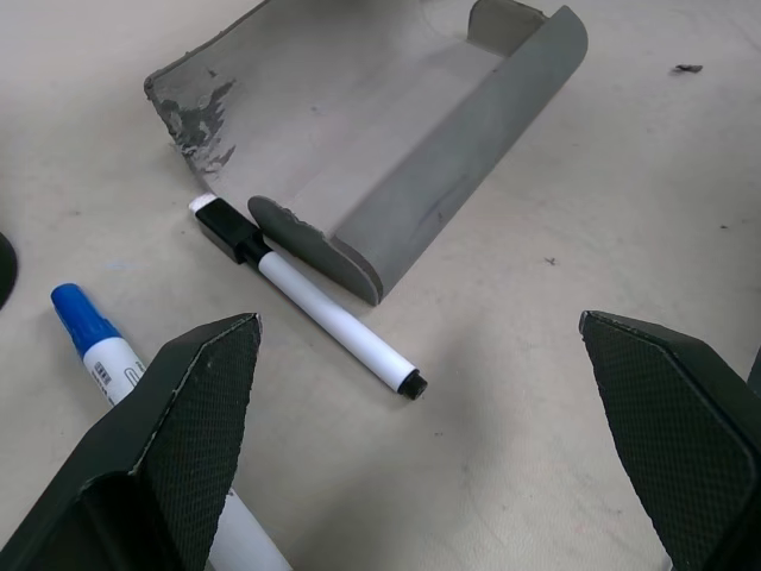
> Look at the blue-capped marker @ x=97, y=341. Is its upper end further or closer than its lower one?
Further
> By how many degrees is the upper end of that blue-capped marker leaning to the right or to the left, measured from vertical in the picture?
Left by 35°
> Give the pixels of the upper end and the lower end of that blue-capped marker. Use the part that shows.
x=59, y=286 and x=134, y=393
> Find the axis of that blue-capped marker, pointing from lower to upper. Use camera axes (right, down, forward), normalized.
(-0.70, -0.57, 0.43)
